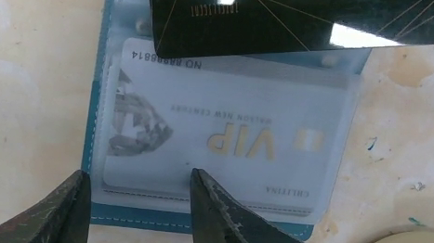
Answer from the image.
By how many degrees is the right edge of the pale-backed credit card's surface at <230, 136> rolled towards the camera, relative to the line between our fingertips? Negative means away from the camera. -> -8
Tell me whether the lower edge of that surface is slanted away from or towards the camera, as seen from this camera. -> away
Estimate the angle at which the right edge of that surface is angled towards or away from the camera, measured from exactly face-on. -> away by 20 degrees
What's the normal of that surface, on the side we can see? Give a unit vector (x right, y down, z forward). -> (0.31, 0.21, -0.93)
